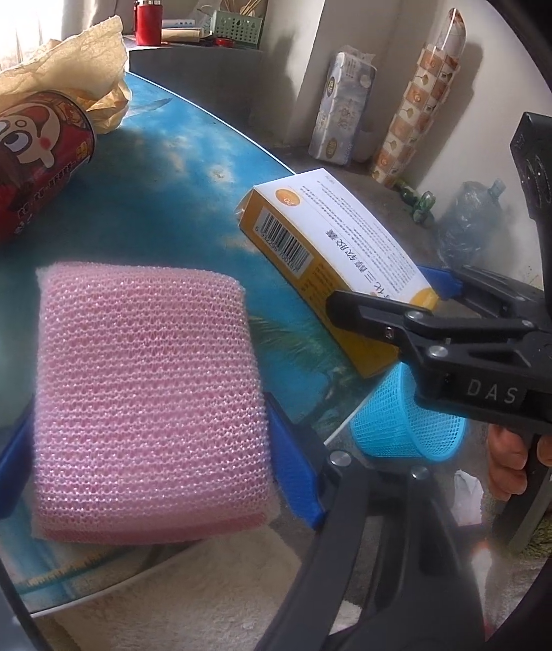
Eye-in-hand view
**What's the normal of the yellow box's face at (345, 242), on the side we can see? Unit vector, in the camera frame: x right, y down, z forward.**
[0.32, -0.43, -0.84]

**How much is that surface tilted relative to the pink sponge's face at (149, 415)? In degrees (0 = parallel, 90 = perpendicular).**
5 degrees

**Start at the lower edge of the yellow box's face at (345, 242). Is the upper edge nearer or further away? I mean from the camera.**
further away

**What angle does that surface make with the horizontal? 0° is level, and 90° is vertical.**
5 degrees

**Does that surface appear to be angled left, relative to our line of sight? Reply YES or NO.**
NO

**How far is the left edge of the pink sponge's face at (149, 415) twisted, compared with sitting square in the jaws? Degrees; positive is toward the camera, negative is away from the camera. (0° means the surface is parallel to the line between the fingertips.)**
2

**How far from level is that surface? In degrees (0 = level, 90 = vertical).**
2 degrees

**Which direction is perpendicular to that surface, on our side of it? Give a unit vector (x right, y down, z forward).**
[0.40, -0.41, -0.82]

